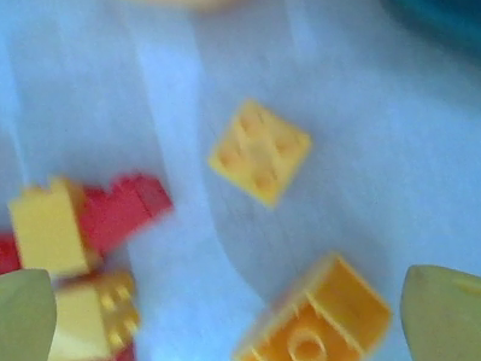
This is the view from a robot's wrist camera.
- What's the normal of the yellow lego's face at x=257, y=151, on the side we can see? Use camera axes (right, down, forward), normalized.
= [-0.16, 0.09, -0.98]
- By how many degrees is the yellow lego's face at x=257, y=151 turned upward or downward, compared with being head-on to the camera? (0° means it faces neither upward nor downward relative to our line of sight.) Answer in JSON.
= {"direction": "down", "degrees": 2}
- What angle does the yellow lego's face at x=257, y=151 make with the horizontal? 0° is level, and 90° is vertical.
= 1 degree
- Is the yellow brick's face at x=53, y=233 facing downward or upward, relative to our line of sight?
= Down
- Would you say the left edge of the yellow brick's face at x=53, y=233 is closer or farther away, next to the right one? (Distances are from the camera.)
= Farther away
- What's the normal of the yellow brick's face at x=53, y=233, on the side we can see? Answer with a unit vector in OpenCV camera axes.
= [-0.18, 0.09, -0.98]
